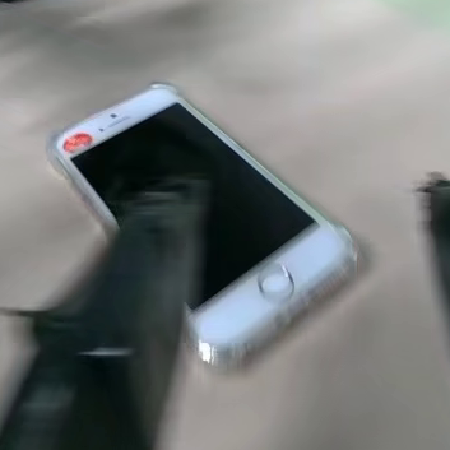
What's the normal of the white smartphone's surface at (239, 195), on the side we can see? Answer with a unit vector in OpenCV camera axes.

(-0.15, -0.59, -0.79)

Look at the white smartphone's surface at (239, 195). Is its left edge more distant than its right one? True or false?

true

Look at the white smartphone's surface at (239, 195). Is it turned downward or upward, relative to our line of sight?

upward

